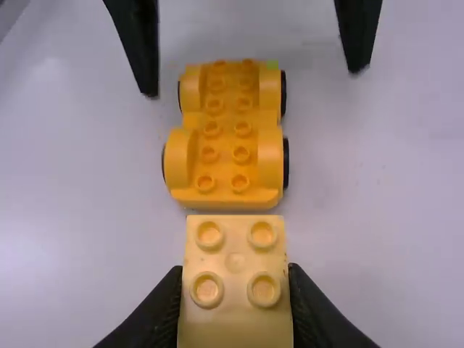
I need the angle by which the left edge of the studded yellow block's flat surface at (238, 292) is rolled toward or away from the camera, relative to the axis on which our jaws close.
1° away.
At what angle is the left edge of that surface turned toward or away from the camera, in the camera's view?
1° away.
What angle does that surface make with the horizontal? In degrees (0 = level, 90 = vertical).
5°.
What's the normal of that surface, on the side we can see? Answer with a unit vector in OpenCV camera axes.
x=-0.03, y=-0.47, z=-0.88
